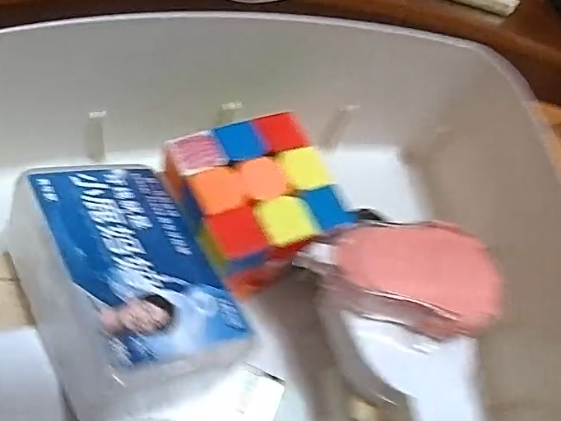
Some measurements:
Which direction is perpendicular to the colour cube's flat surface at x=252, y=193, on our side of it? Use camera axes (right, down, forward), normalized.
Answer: [0.29, -0.47, -0.83]
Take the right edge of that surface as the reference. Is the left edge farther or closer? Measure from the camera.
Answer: closer
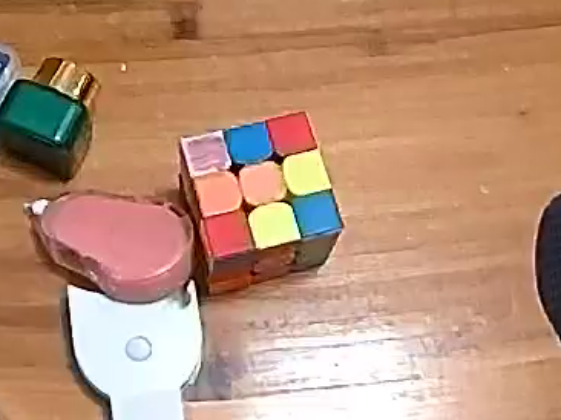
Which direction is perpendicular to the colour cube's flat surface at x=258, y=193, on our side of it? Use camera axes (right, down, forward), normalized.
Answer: [0.10, -0.32, -0.94]
